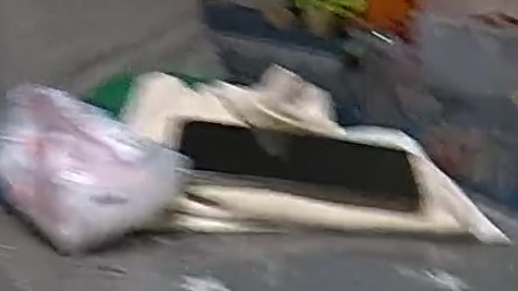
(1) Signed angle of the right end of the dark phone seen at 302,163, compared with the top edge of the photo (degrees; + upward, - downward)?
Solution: -10
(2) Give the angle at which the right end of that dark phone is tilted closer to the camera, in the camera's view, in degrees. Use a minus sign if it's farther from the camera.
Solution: -5
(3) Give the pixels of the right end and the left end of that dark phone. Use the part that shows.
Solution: 424,187 and 178,145
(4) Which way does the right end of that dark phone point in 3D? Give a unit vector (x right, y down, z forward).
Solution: x=0.99, y=0.14, z=0.03
